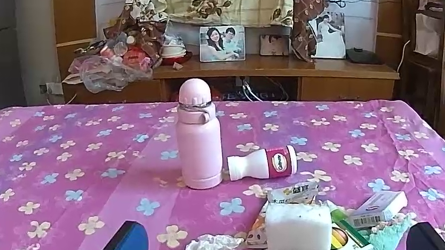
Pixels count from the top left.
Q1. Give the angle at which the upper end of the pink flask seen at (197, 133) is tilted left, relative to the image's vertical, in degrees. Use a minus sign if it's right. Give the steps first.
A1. Ends: upper (194, 78); lower (202, 189)
Result: 4

